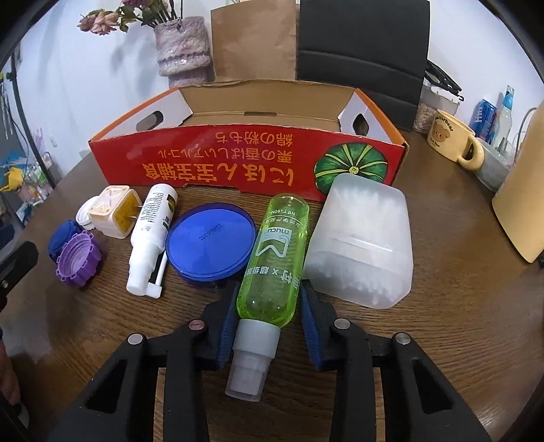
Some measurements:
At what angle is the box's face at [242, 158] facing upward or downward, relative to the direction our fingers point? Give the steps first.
Normal (right, down, forward): (-0.17, 0.76, -0.62)
Fingers: (-0.02, -0.21, 0.98)
Result: down by 39 deg
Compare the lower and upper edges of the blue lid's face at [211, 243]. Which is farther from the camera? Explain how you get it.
Normal (right, down, forward): (0.02, -0.66, -0.75)
Result: upper
